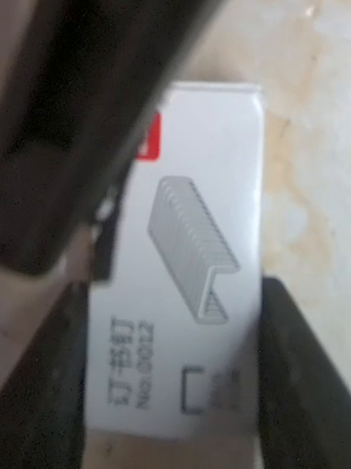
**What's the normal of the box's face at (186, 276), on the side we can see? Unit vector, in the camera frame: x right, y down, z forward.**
[-0.04, 0.28, -0.96]

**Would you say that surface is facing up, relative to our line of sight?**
no

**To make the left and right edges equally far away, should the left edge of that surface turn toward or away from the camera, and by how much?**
turn it 1° toward the camera

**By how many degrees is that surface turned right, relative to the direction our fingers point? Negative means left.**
-4

